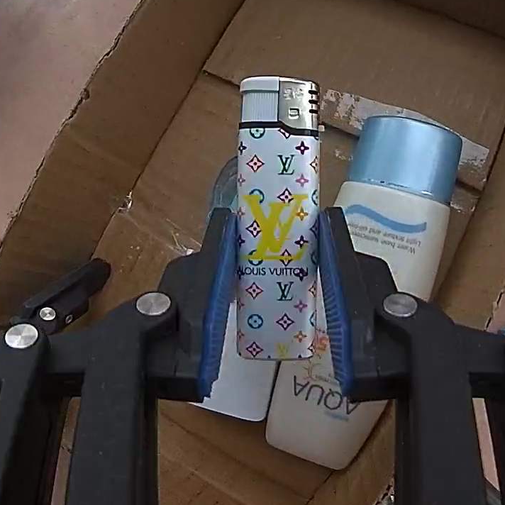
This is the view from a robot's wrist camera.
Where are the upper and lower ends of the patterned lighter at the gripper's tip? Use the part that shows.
(278, 76) and (279, 359)
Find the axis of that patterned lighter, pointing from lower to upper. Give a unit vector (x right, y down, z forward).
(0.00, -0.99, -0.12)
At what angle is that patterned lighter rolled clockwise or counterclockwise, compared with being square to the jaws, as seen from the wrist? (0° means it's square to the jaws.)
0°
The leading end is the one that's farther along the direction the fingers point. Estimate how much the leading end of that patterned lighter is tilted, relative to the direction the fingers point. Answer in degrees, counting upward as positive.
64
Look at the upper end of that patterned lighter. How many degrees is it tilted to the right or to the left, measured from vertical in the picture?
0°
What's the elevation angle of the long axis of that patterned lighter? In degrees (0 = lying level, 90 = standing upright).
11°
